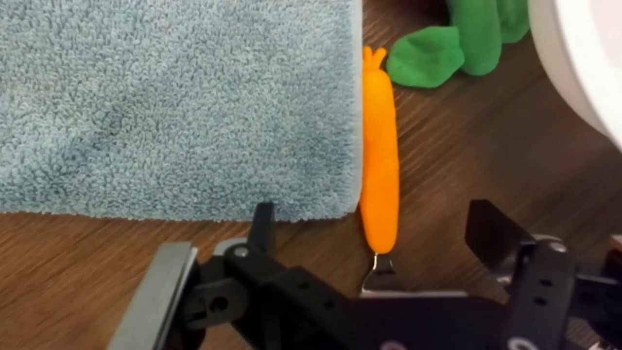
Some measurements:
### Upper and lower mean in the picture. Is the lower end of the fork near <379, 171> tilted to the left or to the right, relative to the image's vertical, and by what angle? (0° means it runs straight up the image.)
right by 1°

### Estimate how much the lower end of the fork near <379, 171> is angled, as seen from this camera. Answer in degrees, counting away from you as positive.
10

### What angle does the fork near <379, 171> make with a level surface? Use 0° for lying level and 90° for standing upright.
4°

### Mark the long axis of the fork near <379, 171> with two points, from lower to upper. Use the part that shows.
<382, 296> and <376, 45>

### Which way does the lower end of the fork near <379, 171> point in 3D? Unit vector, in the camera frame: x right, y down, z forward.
[0.05, 0.99, 0.15]

